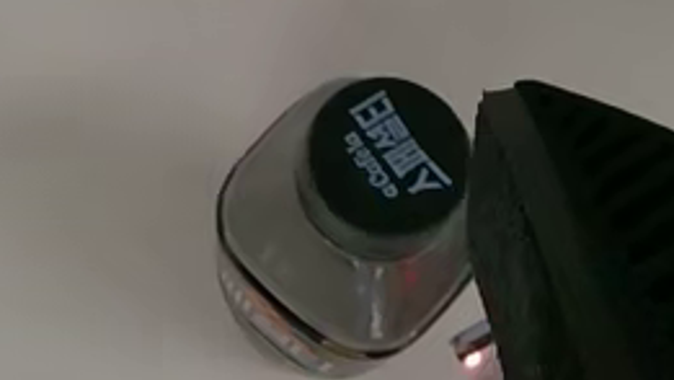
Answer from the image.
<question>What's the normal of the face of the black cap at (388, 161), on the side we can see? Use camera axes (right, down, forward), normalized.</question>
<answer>[0.13, -0.23, -0.97]</answer>
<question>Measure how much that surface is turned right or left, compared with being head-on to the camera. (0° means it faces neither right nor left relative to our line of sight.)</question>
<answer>10 deg right</answer>
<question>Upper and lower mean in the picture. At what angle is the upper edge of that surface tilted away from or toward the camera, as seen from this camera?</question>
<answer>15 deg away</answer>
